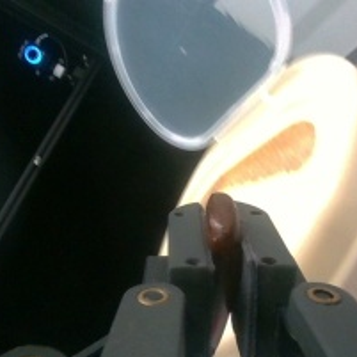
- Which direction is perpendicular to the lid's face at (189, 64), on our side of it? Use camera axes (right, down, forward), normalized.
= (-0.61, 0.57, -0.55)
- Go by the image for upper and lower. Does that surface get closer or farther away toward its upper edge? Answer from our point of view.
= Closer
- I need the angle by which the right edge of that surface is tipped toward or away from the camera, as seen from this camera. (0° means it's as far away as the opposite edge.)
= 40 degrees toward
